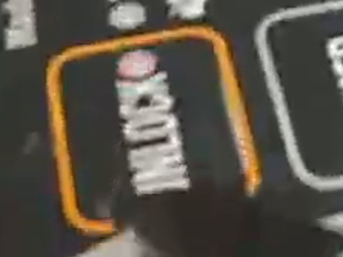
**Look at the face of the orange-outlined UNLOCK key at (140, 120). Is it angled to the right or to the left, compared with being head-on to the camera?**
left

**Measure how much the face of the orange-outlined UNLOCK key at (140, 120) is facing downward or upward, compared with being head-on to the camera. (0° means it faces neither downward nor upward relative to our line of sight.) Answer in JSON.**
{"direction": "up", "degrees": 39}

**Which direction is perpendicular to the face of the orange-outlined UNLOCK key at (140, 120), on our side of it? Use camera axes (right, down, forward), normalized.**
(-0.10, -0.63, -0.77)

